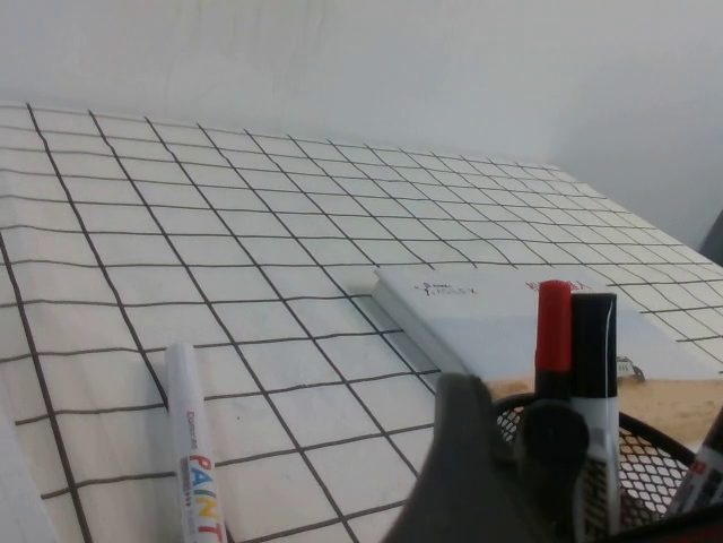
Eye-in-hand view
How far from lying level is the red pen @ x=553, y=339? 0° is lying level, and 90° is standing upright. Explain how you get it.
Ends: upper x=554, y=281; lower x=553, y=398
Axis, lower to upper (right, down, forward): x=0.00, y=-1.00, z=-0.01
Up: x=0.29, y=-0.86, z=-0.43
Result: 59 degrees
